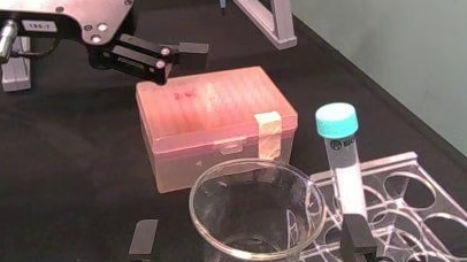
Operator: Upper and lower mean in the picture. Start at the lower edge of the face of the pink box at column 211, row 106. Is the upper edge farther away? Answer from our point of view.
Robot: Yes.
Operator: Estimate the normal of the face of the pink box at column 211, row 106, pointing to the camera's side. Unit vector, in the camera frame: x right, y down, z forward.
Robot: (0.06, -0.76, -0.65)
